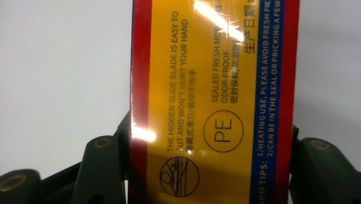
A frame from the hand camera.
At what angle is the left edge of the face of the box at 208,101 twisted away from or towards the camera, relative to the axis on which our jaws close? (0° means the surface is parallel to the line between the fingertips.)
away by 3 deg
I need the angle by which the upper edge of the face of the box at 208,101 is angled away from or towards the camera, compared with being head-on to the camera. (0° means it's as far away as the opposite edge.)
towards by 3 deg
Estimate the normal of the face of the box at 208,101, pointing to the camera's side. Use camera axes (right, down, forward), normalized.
x=-0.05, y=0.05, z=-1.00
